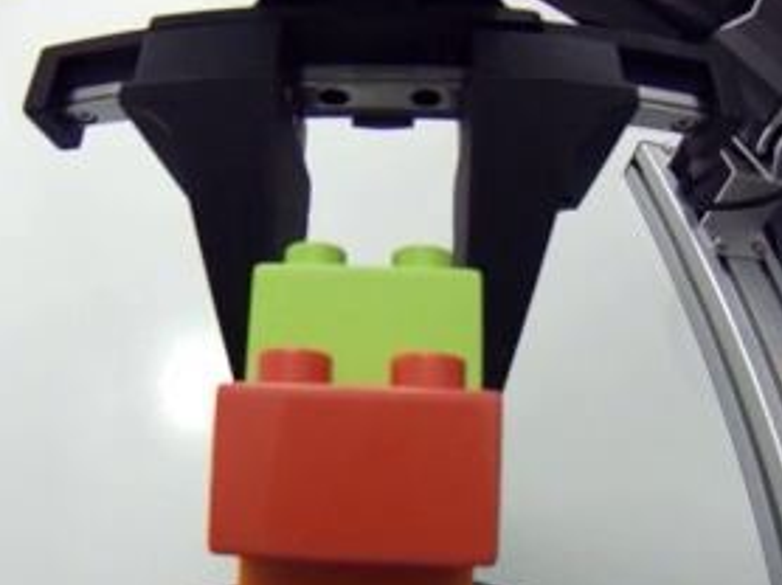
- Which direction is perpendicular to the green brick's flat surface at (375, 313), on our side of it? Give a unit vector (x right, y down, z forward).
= x=0.02, y=-0.23, z=-0.97
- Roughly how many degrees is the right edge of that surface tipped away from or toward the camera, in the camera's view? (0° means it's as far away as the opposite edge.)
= 0 degrees
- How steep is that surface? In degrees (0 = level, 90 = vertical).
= 25 degrees
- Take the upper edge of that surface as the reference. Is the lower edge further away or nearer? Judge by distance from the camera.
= nearer
